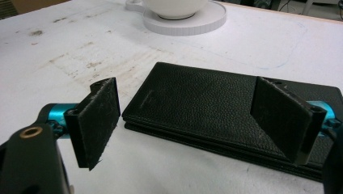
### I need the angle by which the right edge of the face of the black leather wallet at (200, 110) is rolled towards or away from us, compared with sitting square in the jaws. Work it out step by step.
Normal (right, down, forward): (-0.08, -0.68, -0.73)
Line between the fingertips: (1.00, 0.01, 0.01)
Result: 5 degrees towards us

